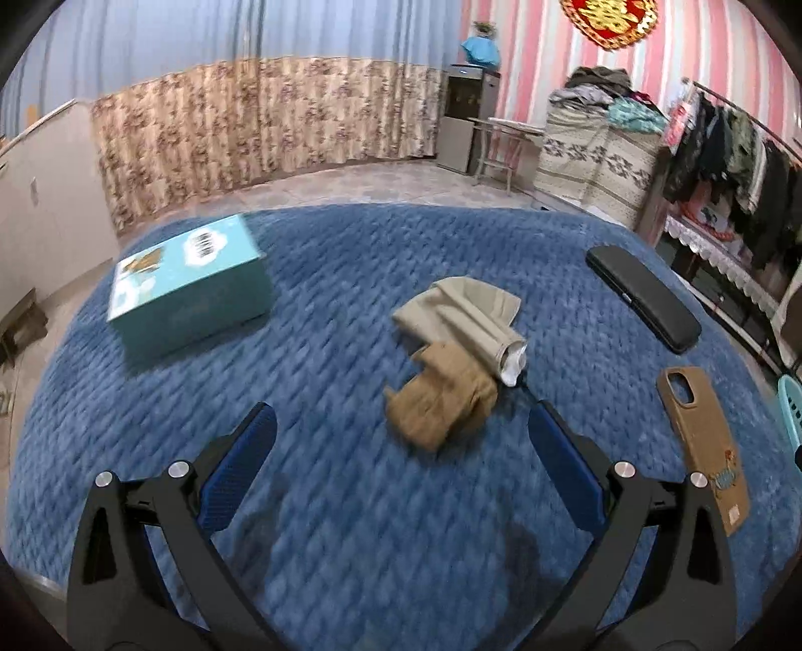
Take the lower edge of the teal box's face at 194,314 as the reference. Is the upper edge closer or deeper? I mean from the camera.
Closer

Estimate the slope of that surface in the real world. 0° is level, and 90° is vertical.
87°

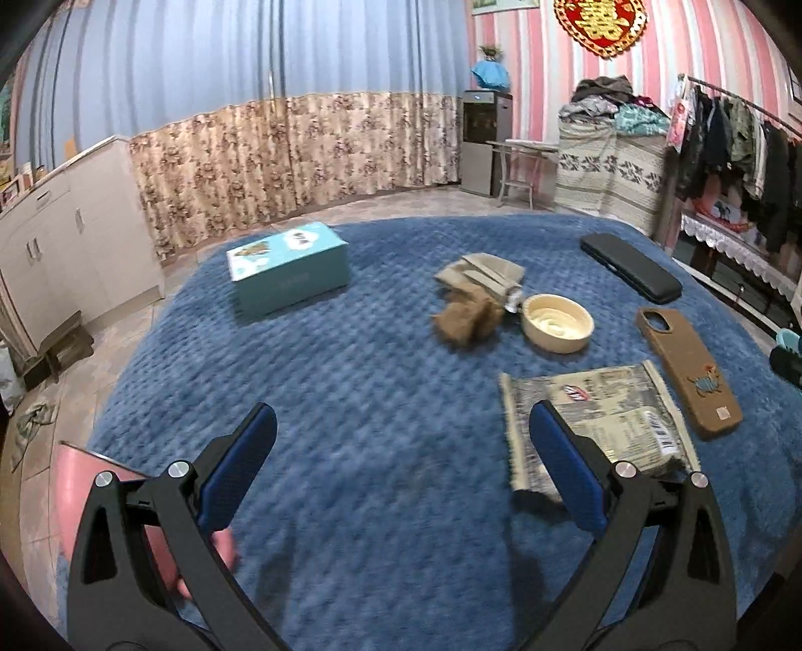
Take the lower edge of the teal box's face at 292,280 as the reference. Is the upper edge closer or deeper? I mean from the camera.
Closer

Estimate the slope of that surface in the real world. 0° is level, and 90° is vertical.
88°

